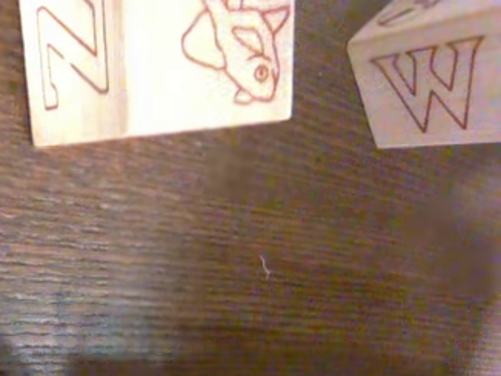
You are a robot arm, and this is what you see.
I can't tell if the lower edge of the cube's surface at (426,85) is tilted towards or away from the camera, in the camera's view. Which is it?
Away.
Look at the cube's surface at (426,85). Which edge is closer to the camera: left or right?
Right.
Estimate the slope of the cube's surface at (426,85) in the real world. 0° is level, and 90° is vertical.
89°.
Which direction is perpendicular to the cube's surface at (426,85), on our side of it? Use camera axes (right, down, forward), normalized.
[-0.58, 0.56, -0.59]
